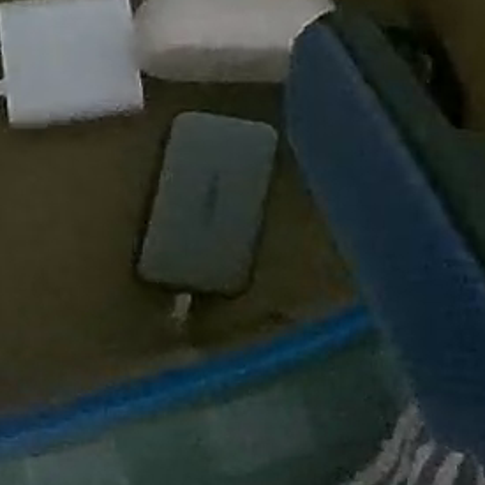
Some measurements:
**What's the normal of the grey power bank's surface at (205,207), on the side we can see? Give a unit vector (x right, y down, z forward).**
[0.14, -0.01, -0.99]

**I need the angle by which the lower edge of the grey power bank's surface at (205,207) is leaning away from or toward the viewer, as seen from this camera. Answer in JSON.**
{"direction": "toward", "degrees": 2}

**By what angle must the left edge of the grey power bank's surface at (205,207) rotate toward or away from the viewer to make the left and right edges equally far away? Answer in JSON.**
{"turn": "away", "degrees": 6}

